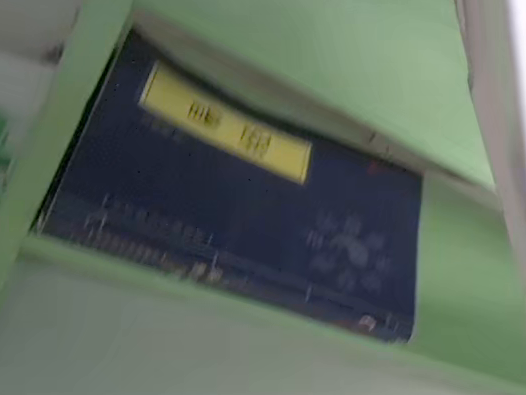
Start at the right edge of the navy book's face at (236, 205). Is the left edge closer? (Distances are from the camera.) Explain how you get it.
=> Normal (right, down, forward): (0.38, -0.60, -0.70)
Result: Yes.
